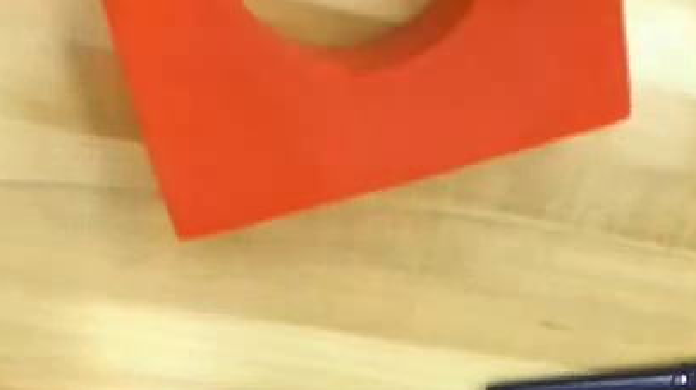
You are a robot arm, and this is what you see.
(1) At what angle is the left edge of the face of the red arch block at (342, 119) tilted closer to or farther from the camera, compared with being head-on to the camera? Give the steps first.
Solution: Normal (right, down, forward): (0.18, 0.28, -0.94)
Result: 10 degrees closer.
